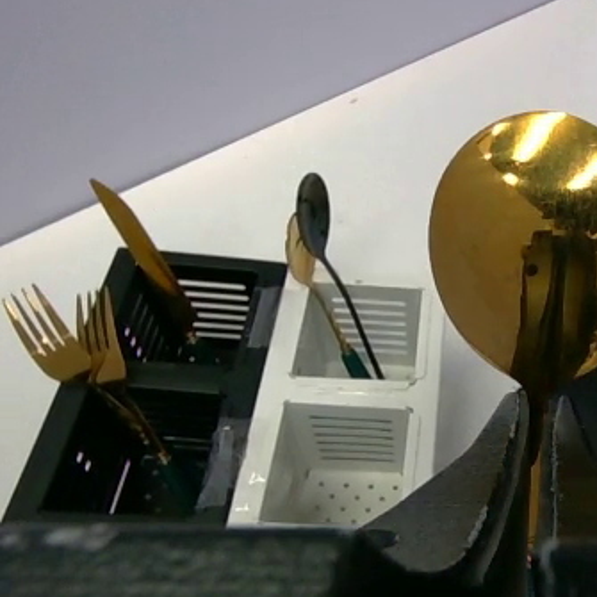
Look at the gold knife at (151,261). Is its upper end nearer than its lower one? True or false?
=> True.
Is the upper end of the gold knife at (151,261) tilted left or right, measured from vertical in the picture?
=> Left.
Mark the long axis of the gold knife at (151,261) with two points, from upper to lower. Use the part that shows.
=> (96,177) and (201,338)
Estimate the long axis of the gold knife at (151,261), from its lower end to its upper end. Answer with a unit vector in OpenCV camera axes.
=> (-0.43, -0.83, -0.36)
